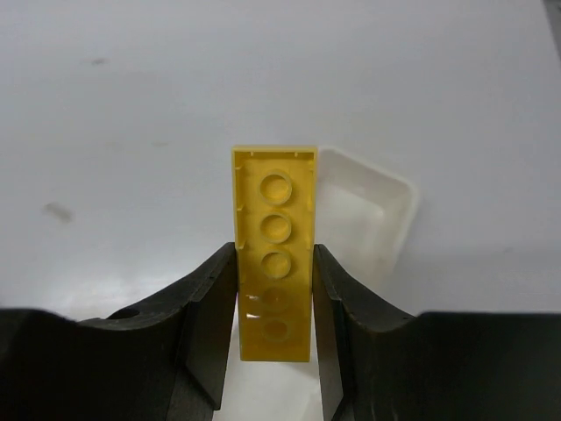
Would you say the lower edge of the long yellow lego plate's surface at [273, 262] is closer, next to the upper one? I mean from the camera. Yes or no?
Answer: no
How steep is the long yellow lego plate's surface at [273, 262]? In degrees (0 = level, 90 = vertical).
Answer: 29°
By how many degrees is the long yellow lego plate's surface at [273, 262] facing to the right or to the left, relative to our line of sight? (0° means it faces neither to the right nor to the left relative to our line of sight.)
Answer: 0°
